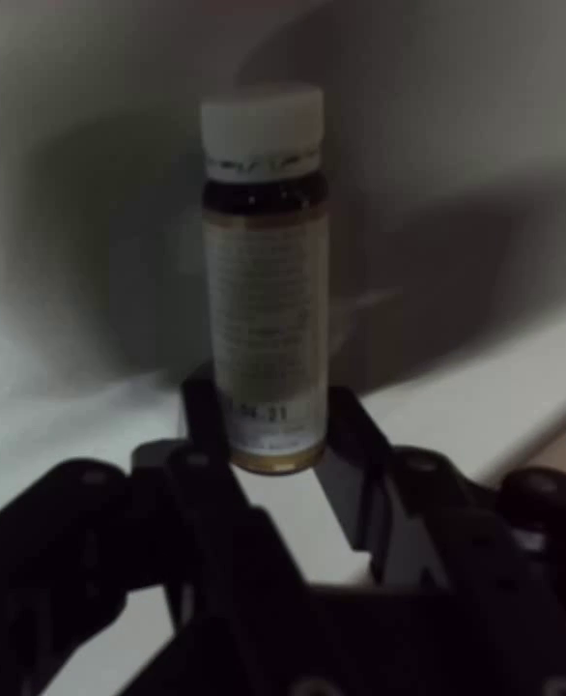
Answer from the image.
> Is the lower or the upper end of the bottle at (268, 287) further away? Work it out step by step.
Ends: lower (281, 475); upper (254, 92)
Axis, upper to lower (right, down, forward): (0.06, 0.92, 0.38)
Result: Lower.
